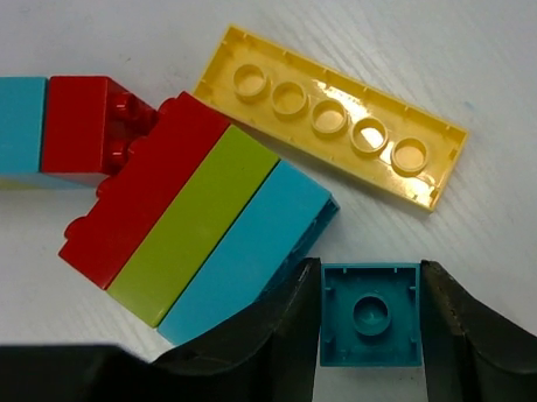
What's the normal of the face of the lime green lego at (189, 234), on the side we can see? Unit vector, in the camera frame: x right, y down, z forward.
[-0.23, -0.13, -0.96]
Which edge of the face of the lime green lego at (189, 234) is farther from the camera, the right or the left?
Left
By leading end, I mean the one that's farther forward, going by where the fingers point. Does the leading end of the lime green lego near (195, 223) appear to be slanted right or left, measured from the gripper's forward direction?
Right
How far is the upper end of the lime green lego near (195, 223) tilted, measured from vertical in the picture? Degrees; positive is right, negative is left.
35
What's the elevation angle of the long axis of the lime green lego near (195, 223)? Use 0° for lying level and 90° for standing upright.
0°
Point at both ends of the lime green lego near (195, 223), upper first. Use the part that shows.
(254, 139) and (130, 314)
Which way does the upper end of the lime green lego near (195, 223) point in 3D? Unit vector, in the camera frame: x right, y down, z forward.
[0.57, -0.82, -0.03]
